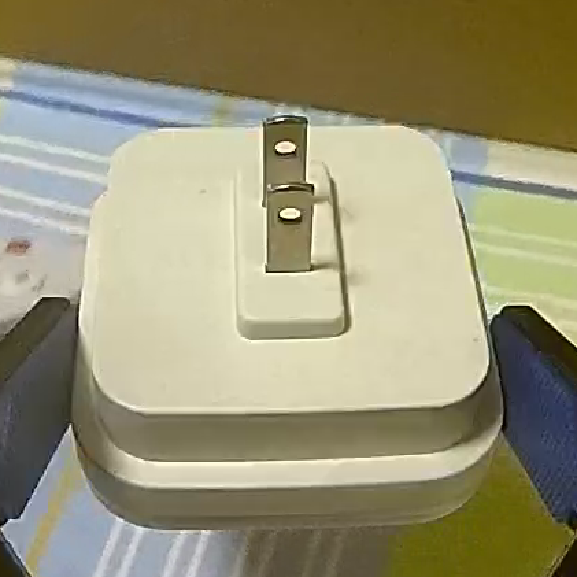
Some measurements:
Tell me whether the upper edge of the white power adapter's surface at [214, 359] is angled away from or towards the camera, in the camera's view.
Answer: Away.
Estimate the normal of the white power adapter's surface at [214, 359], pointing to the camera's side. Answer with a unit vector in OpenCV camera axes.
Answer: [0.00, -0.61, -0.79]
